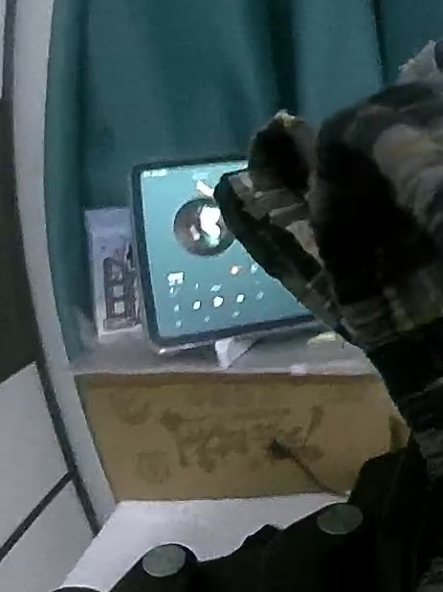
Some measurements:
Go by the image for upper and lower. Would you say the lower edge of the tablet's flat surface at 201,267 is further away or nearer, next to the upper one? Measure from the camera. nearer
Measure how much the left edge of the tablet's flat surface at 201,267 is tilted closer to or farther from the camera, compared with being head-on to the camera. 2 degrees closer
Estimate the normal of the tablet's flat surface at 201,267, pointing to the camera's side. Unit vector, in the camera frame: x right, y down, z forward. (0.06, -0.35, -0.93)
